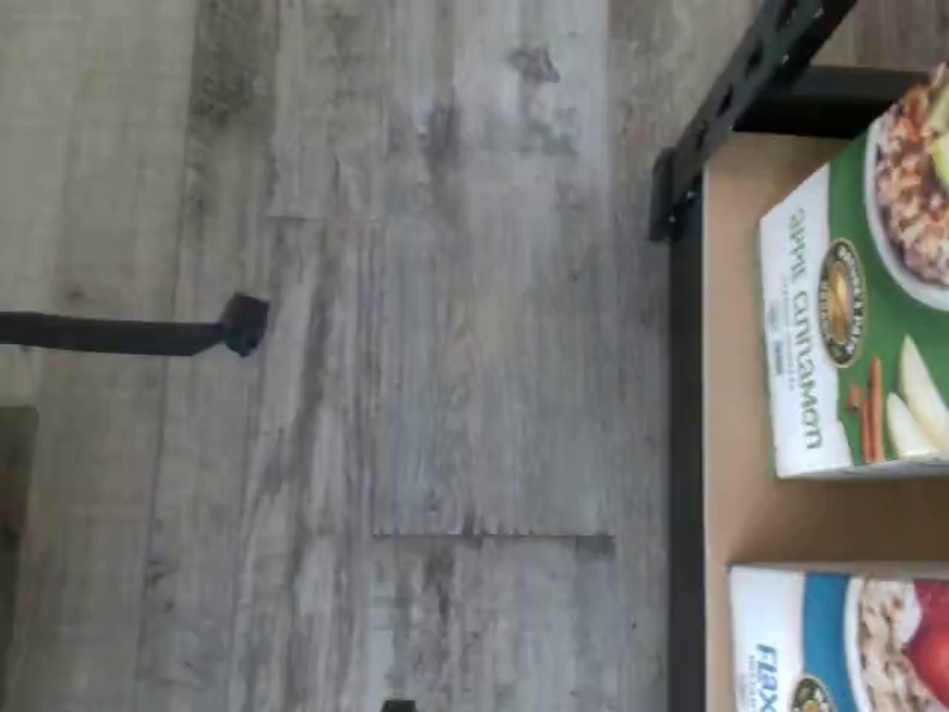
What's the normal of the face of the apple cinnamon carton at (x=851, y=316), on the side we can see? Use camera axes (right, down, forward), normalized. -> (-1.00, 0.00, -0.08)
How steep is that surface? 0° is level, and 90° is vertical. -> 87°
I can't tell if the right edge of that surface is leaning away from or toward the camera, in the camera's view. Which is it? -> toward
